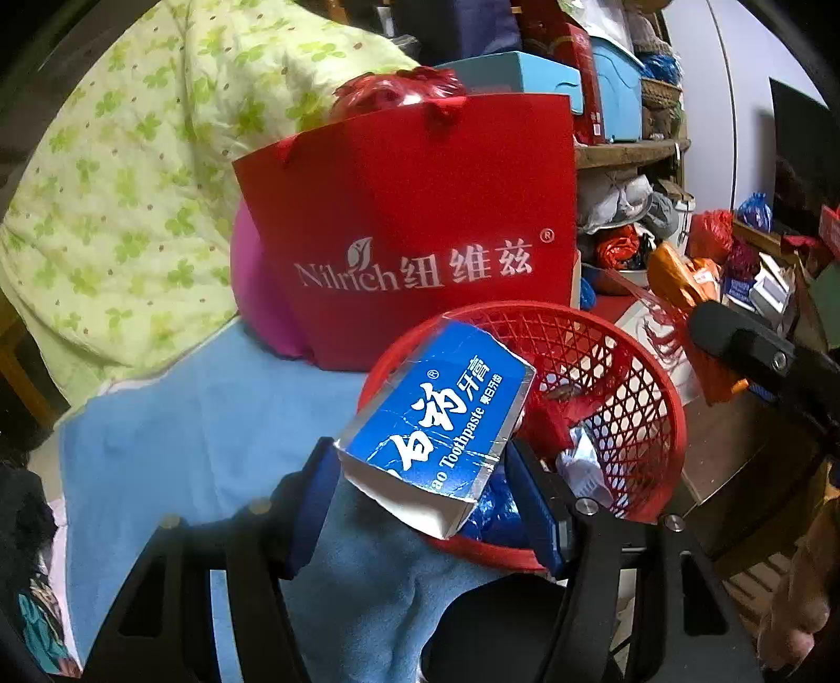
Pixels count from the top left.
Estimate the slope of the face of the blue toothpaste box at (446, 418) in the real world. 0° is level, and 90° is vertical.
25°
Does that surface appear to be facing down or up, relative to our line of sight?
up
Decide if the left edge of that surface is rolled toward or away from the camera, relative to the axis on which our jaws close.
toward the camera
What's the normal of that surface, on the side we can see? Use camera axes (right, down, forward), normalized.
[0.18, -0.64, -0.75]
